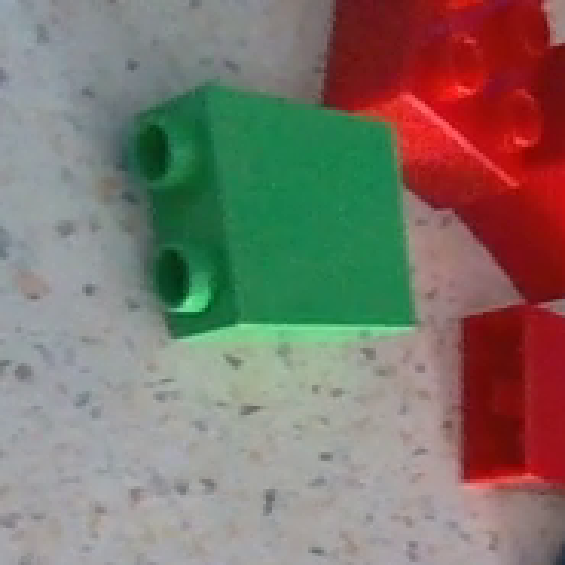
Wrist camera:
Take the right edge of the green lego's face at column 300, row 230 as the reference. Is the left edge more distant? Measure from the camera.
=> no
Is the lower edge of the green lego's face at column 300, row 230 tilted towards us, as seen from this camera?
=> yes
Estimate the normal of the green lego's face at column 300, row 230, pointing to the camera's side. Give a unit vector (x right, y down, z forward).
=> (0.67, -0.20, -0.72)
